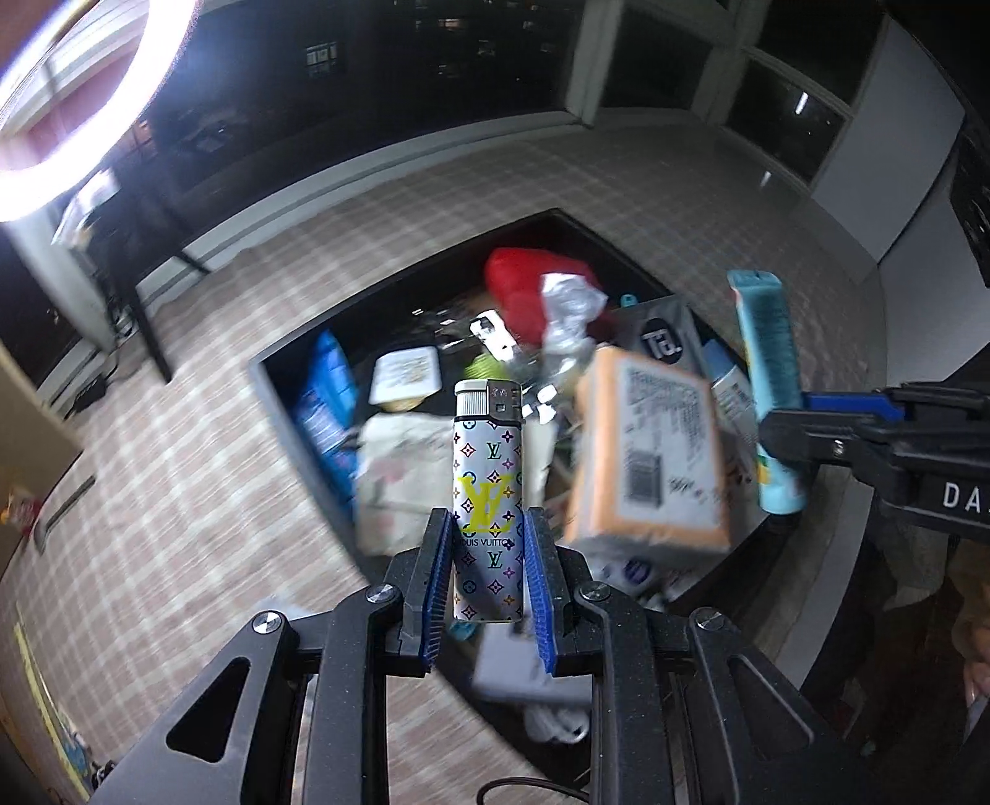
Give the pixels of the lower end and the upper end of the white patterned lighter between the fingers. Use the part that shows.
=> (485, 622) and (490, 379)
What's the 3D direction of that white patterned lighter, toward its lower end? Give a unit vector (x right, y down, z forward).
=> (-0.01, 0.98, -0.22)
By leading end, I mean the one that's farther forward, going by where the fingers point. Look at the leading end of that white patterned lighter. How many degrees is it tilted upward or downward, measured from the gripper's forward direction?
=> Upward by 65 deg
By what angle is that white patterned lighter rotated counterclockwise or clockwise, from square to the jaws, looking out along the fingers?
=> Clockwise by 1 deg
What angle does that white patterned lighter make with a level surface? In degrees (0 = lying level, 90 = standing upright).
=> 16 deg
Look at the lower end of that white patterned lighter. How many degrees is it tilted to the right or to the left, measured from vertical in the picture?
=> To the left by 1 deg
